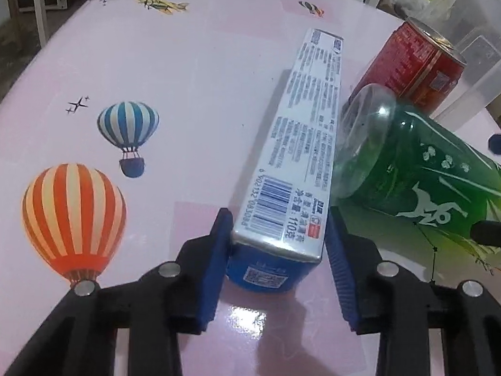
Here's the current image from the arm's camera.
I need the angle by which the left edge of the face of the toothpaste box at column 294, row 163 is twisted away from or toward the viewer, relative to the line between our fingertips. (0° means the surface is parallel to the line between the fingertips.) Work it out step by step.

Normal (right, down, forward): (0.18, -0.54, -0.82)
Line between the fingertips: (1.00, 0.01, -0.08)
Result: toward by 14 deg

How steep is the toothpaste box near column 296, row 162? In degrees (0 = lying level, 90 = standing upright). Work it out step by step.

Ends: lower column 264, row 293; upper column 324, row 31
Axis, upper to lower (right, down, forward): (-0.27, 0.78, -0.56)
Up: (0.21, -0.54, -0.81)
Result: 1 deg

